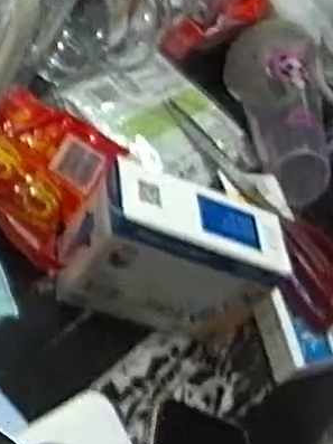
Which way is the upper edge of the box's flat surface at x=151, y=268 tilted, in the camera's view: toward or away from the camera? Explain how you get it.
Normal (right, down, forward): x=0.12, y=0.74, z=-0.66
Result: Toward
